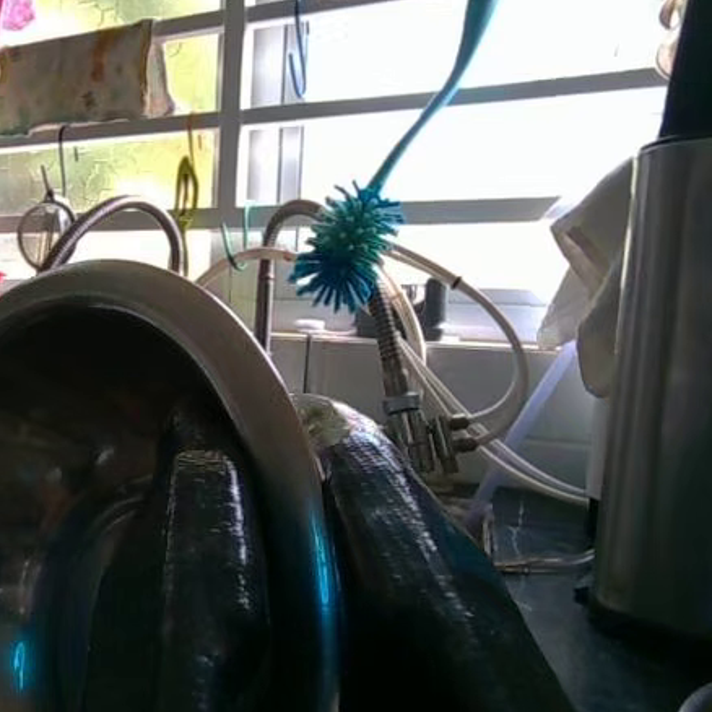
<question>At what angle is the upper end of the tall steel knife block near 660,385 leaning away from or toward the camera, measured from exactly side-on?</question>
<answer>0°.</answer>
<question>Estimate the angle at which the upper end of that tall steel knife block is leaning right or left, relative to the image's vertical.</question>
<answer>4° right.</answer>
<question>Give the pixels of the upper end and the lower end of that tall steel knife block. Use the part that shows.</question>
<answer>677,140 and 645,626</answer>
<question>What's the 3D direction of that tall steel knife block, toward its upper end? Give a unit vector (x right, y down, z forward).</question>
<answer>(0.05, -1.00, 0.01)</answer>
